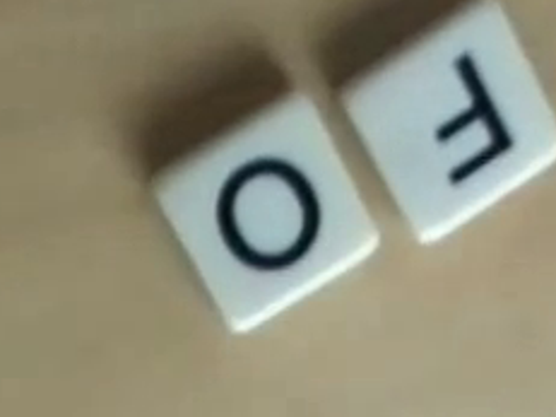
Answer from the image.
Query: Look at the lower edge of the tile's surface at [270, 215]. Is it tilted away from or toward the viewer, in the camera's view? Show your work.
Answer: Normal (right, down, forward): [0.23, 0.18, -0.96]
Result: away
